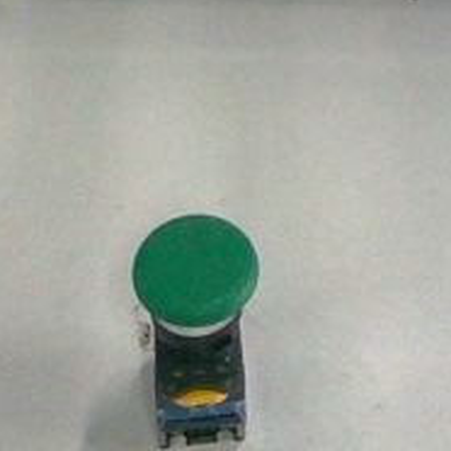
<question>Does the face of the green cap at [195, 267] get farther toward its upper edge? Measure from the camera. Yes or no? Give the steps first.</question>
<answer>Normal (right, down, forward): x=-0.04, y=-0.65, z=-0.75
Result: Yes</answer>
